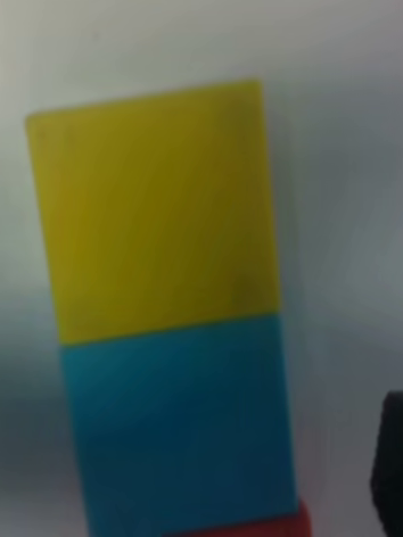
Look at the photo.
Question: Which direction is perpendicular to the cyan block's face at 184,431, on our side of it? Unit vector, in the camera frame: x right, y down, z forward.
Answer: (0.22, 0.19, -0.96)

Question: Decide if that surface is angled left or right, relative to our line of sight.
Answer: right

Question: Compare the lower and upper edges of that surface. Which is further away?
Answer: the lower edge

